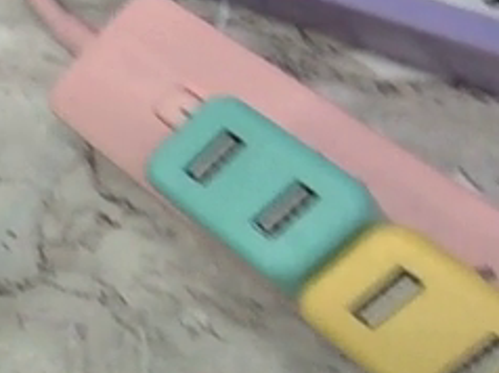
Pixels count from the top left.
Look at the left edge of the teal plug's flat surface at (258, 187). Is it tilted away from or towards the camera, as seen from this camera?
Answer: away
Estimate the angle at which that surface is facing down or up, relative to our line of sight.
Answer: up by 12°
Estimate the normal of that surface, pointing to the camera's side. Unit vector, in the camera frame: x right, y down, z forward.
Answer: x=-0.19, y=-0.20, z=-0.96
